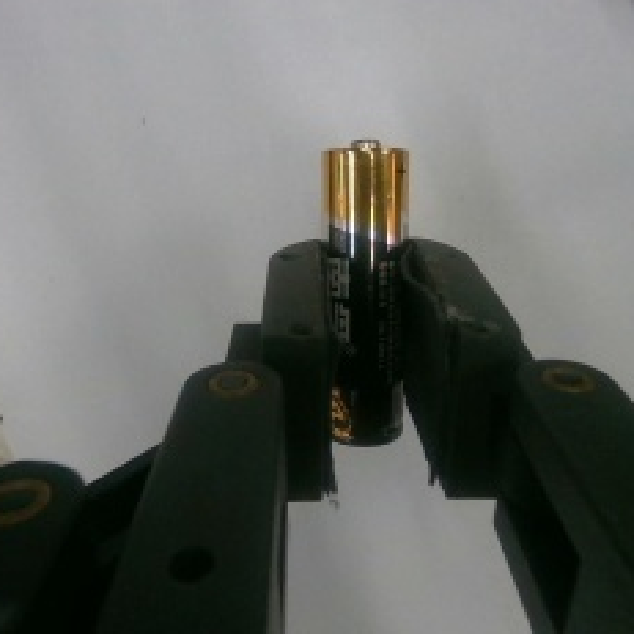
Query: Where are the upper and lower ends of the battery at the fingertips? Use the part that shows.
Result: (368,140) and (368,443)
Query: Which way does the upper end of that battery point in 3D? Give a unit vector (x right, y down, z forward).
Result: x=-0.03, y=-0.93, z=-0.37
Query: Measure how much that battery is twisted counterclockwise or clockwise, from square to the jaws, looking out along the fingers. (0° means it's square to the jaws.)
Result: CCW by 2 degrees
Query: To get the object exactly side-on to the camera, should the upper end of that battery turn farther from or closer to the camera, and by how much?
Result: Turn it farther from the camera by 21 degrees
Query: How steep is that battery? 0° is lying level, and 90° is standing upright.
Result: 16 degrees
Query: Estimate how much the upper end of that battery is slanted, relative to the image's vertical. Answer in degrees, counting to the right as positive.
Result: 0
